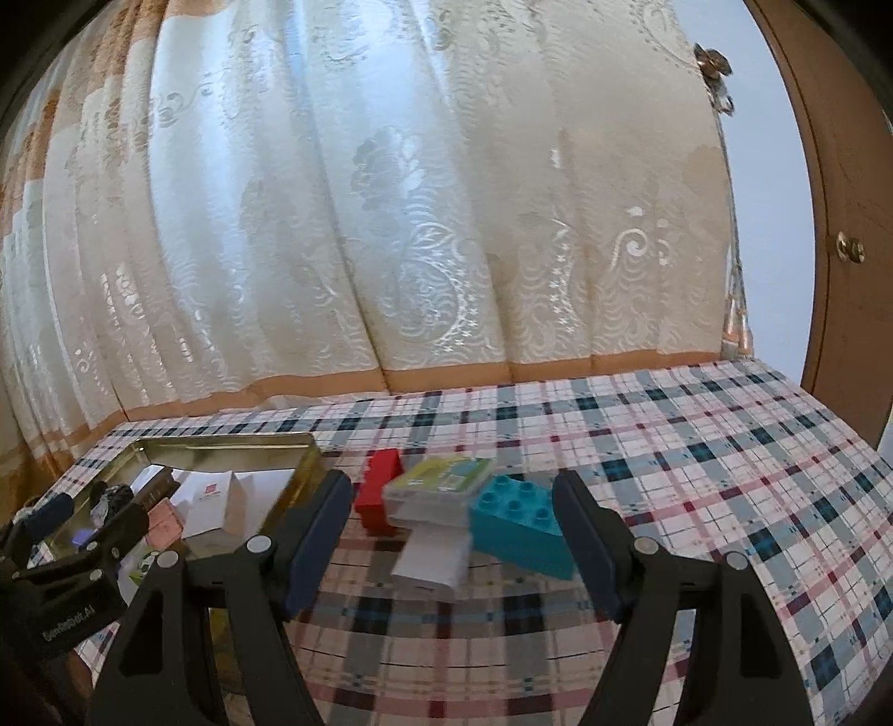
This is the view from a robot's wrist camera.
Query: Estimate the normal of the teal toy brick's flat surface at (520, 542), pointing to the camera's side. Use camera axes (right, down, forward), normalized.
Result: [-0.57, 0.33, -0.75]
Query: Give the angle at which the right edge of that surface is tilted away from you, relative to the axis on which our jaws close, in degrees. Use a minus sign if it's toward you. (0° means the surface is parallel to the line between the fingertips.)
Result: -34
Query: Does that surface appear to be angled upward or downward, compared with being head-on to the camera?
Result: down
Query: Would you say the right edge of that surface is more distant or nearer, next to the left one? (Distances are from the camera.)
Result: nearer
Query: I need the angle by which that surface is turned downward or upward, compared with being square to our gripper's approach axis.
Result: down by 13 deg
